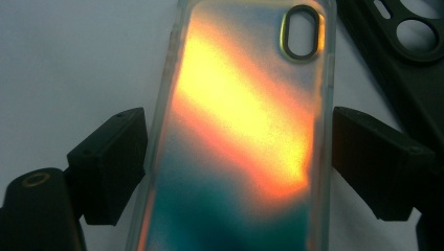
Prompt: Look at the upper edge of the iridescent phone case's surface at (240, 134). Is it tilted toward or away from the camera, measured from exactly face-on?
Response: Away

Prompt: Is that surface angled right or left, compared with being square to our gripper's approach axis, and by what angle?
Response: 2° left

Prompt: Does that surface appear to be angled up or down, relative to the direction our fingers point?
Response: Up

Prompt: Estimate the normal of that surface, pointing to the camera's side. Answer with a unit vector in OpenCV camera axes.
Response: (-0.01, -0.23, -0.97)

